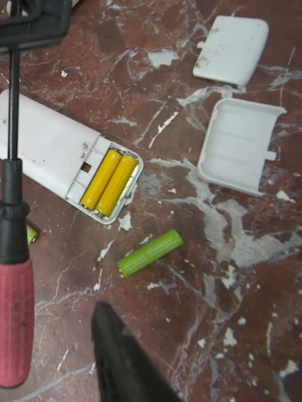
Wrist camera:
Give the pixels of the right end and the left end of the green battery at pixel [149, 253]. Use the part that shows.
[179, 235] and [120, 270]
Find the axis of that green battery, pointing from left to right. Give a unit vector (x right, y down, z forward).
[0.83, -0.54, 0.13]
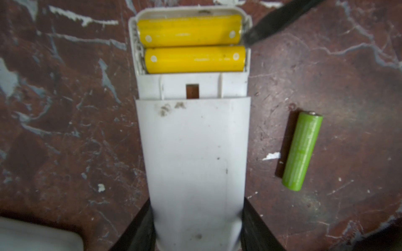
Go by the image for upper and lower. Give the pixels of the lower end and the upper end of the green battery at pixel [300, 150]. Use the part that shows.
[289, 189] and [310, 111]
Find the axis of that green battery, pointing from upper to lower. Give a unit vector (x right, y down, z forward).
[-0.07, 0.96, 0.28]
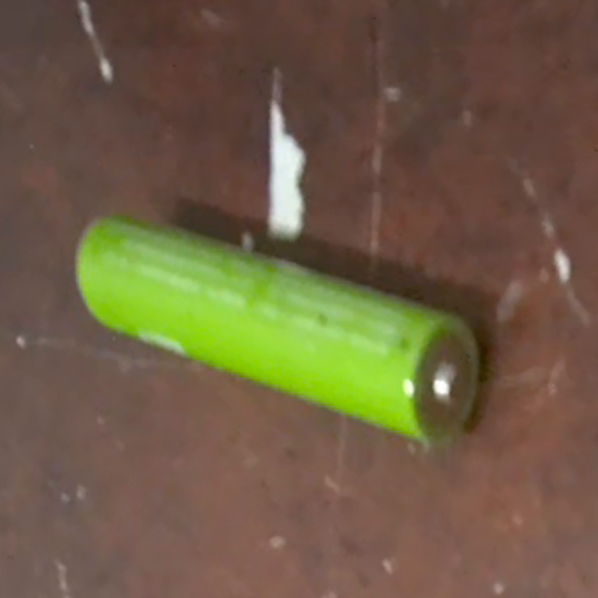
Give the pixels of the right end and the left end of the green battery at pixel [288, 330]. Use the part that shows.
[476, 396] and [78, 255]
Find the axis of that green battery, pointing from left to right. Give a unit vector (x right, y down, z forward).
[0.73, 0.18, -0.67]
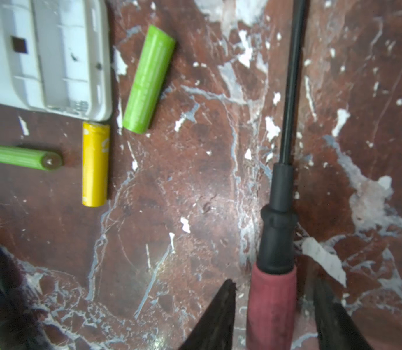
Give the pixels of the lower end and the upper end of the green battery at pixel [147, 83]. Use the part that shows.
[133, 131] and [163, 31]
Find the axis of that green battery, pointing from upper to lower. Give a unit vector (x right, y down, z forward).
[-0.37, 0.81, 0.45]
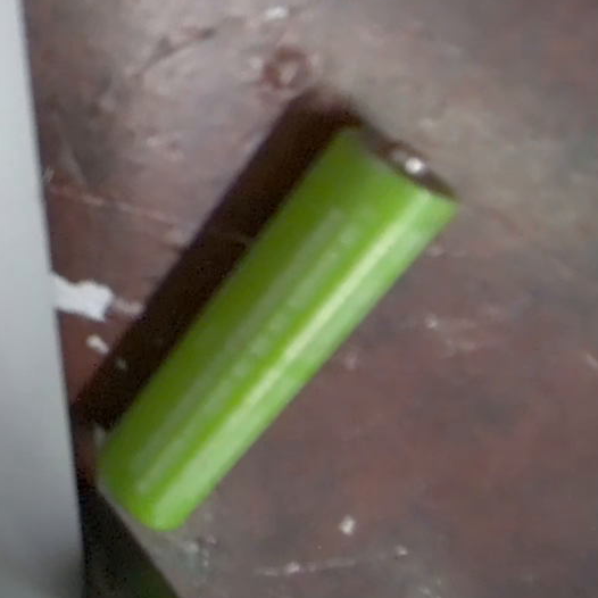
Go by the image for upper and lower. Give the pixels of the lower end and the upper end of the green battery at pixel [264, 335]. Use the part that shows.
[124, 509] and [412, 151]
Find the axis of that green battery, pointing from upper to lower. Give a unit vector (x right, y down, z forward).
[-0.58, 0.74, 0.34]
